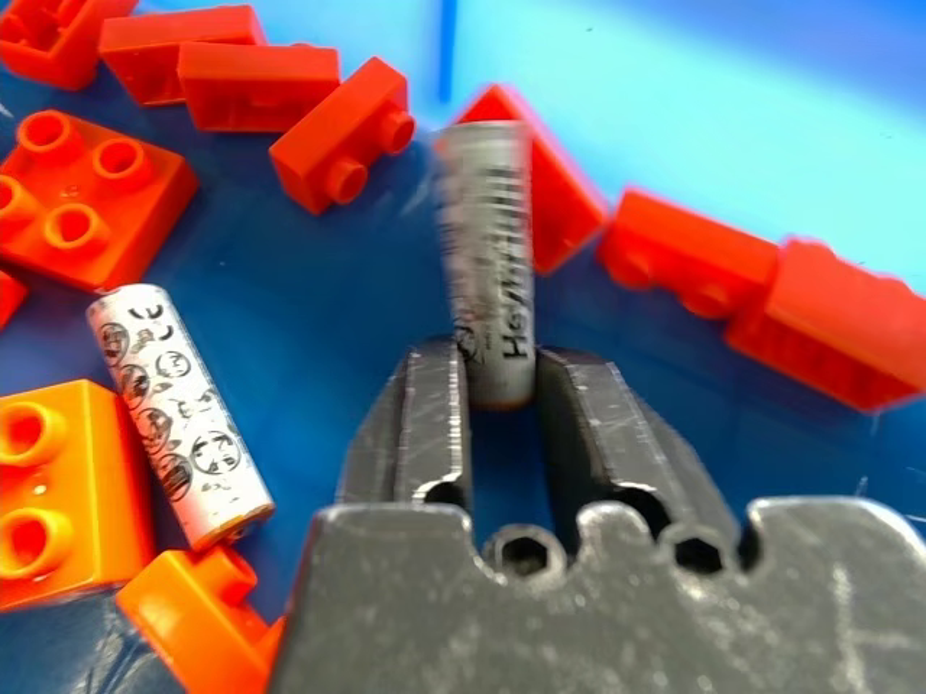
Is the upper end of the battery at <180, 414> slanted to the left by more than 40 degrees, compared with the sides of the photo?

No.

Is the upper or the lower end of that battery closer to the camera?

Lower.

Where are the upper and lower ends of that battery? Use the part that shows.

<121, 287> and <238, 536>

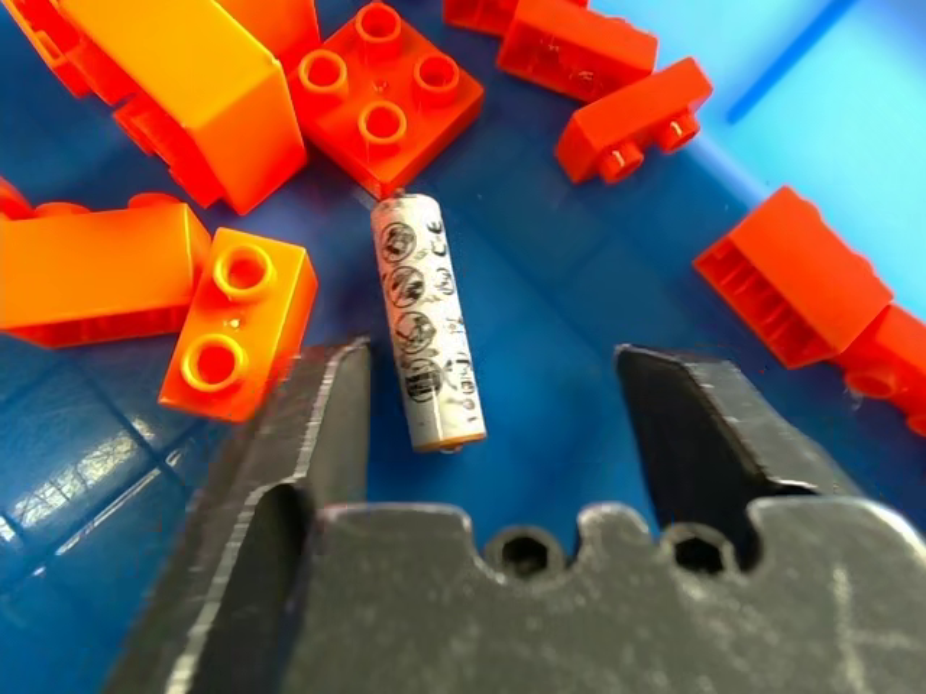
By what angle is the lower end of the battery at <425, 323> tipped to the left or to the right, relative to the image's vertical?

Right by 12 degrees.

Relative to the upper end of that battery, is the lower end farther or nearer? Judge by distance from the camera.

Nearer.

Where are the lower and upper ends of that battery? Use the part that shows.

<451, 451> and <398, 193>

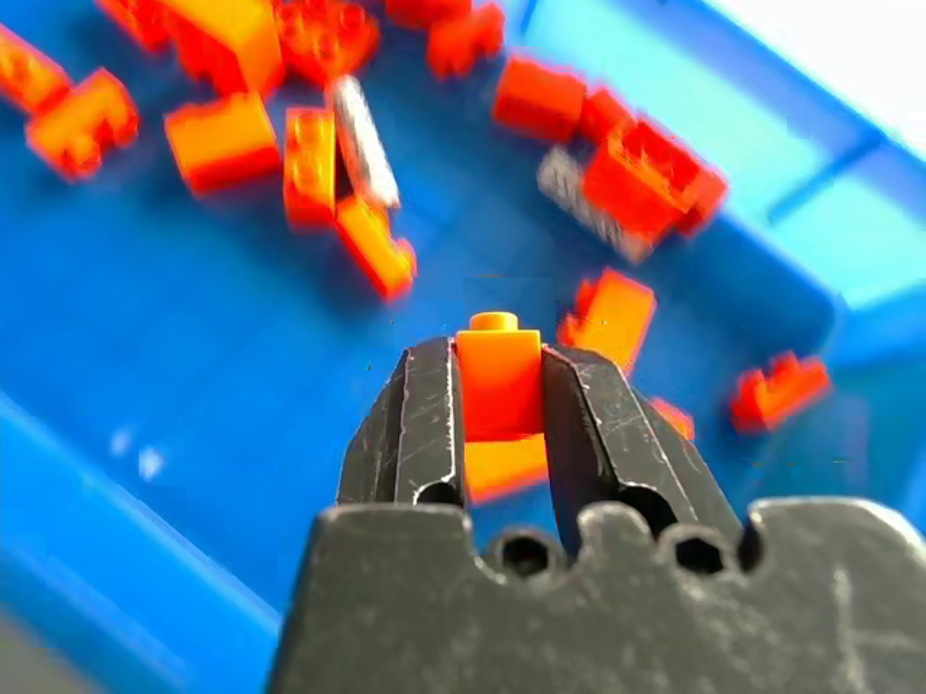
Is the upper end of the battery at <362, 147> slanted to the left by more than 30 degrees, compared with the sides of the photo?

No.

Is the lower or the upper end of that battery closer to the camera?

Lower.

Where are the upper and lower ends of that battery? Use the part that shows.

<338, 78> and <385, 212>

